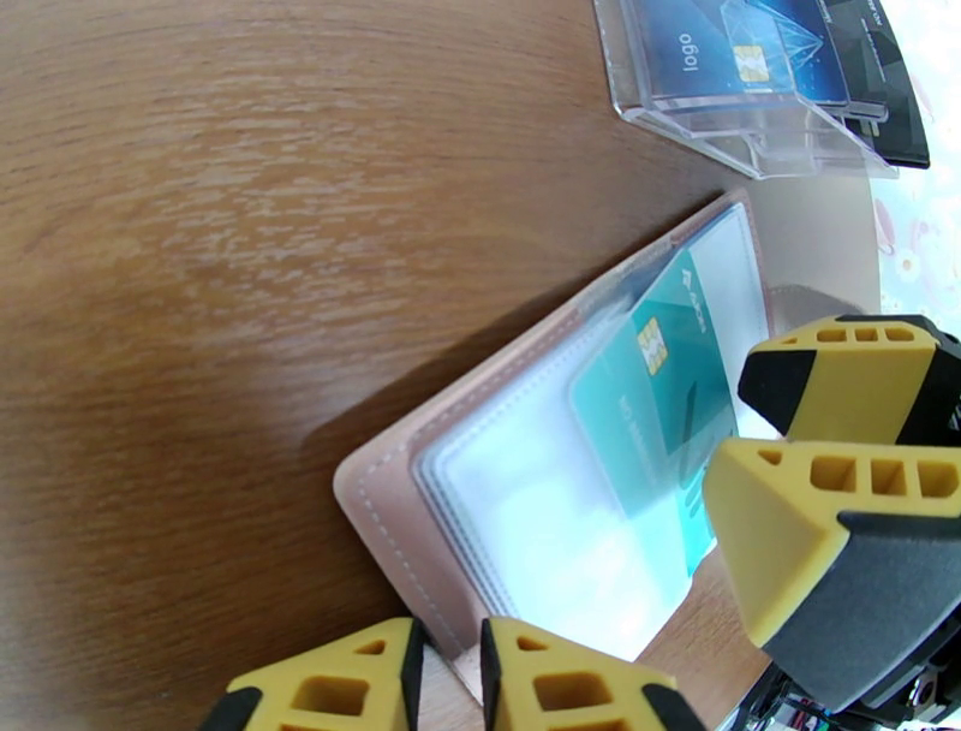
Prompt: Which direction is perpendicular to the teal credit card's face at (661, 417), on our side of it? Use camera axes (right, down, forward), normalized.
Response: [0.57, 0.08, -0.82]

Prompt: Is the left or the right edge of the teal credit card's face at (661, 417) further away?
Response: right

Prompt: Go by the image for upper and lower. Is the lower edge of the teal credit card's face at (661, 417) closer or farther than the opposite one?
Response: farther

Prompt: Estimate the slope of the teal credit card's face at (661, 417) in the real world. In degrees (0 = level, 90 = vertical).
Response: 1 degree

